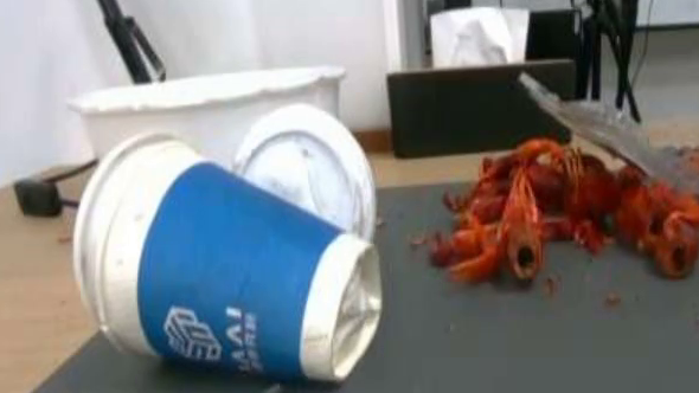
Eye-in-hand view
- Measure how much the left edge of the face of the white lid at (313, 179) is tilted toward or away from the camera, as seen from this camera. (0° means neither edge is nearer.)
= away from the camera by 6°
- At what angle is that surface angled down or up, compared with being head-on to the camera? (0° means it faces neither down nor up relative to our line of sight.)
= up by 4°
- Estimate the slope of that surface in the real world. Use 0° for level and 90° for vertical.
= 75°
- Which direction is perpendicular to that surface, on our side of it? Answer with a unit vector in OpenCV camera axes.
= (-0.04, -0.05, -1.00)
